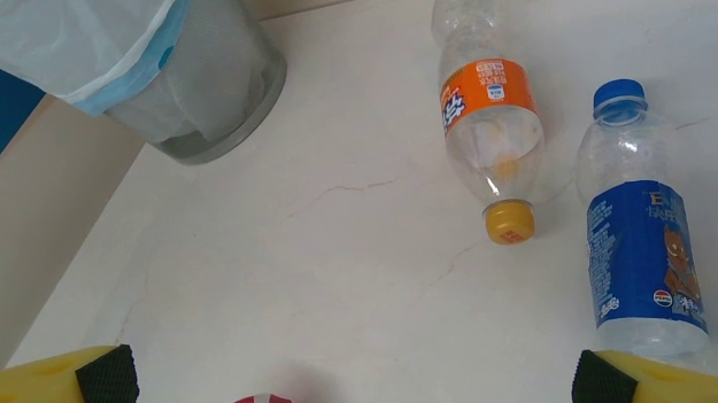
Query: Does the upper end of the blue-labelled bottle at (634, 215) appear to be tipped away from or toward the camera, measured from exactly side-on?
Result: away
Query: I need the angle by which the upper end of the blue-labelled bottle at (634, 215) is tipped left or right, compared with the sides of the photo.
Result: 9 degrees left
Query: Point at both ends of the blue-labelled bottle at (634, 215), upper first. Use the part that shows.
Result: (613, 81) and (655, 357)
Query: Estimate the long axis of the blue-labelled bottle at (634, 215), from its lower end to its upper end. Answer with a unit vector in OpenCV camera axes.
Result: [0.20, -0.81, 0.55]
